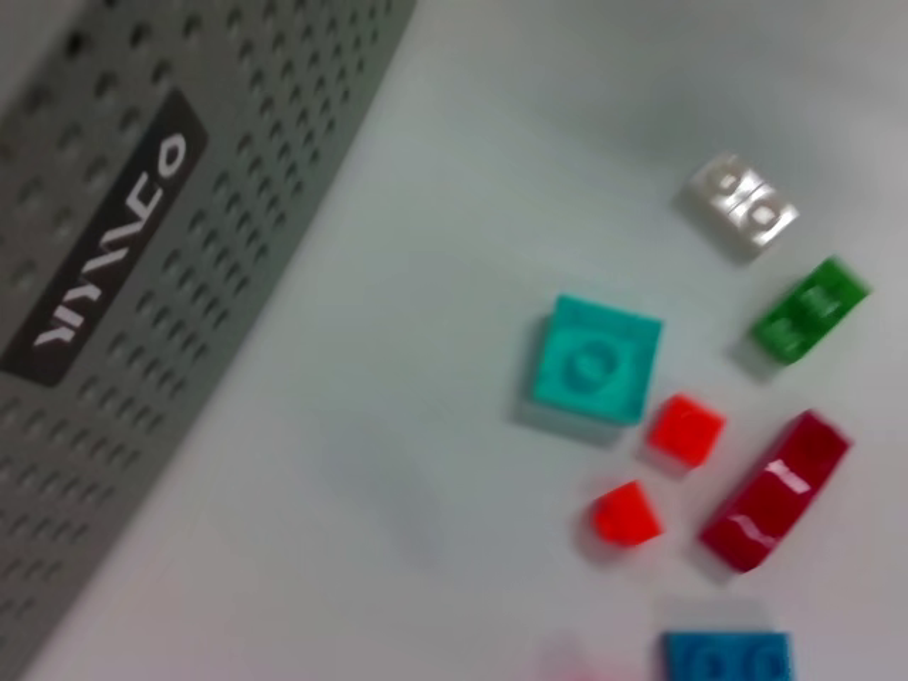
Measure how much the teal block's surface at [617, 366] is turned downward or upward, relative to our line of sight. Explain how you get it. Normal (right, down, forward): (-0.02, -0.29, -0.96)
Result: 15° up
